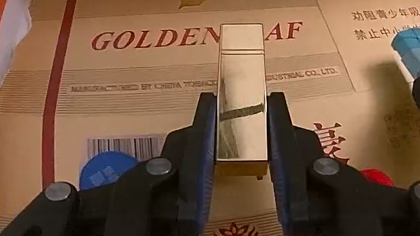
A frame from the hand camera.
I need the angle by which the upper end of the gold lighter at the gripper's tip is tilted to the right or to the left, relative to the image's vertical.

To the left by 1 degree.

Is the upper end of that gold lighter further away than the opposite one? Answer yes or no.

Yes.

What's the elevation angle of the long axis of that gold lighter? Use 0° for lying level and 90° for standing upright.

8 degrees.

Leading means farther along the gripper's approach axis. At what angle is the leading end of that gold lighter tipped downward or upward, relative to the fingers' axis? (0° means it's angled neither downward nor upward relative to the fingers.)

Upward by 44 degrees.

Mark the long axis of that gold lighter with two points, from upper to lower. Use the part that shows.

241,24 and 242,176

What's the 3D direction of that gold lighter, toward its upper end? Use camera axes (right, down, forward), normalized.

[0.03, -0.97, 0.22]

